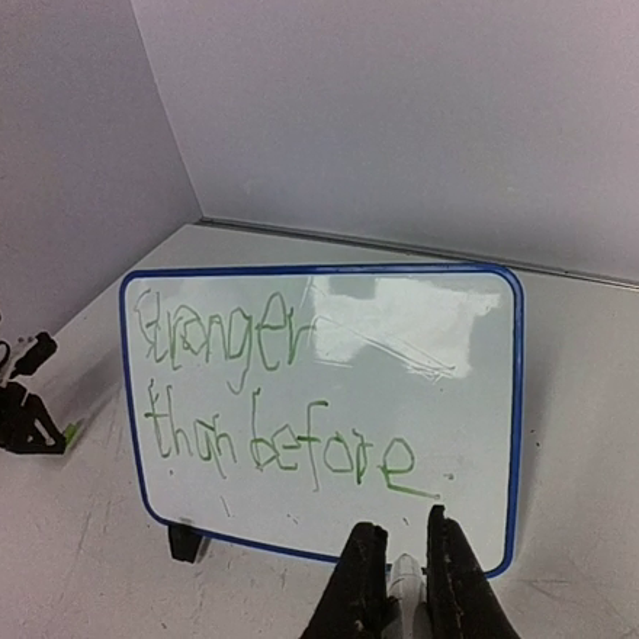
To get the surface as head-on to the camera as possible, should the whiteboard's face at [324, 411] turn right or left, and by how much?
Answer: Turn it 19° right.
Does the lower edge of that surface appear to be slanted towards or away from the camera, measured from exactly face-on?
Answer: Away from the camera.
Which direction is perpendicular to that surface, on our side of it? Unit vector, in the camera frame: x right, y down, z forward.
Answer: (-0.32, 0.18, -0.93)
